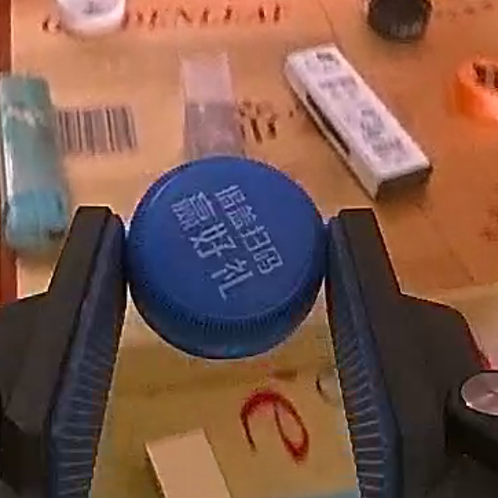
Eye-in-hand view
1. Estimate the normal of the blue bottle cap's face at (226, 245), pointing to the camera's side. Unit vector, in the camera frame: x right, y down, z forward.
x=0.03, y=-0.34, z=-0.94
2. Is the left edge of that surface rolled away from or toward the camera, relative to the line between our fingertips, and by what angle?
0 degrees
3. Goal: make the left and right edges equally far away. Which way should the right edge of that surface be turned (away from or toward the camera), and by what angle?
Turn it toward the camera by 1 degree
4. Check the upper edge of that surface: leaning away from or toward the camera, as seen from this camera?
Away from the camera
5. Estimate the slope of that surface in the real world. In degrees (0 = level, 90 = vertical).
17 degrees
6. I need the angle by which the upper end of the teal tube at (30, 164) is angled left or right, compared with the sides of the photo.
Left by 5 degrees
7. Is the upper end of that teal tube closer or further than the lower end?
Further
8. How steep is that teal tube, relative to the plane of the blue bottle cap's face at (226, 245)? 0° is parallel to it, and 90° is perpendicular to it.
18 degrees
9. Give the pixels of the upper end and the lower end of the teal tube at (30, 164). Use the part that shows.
(24, 72) and (38, 256)
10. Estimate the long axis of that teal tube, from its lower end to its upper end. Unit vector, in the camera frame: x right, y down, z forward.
x=-0.24, y=-0.76, z=0.60
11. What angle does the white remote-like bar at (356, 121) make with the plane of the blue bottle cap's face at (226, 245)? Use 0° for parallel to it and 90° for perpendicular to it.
15 degrees
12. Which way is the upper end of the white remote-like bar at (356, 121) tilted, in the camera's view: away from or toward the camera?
Away from the camera
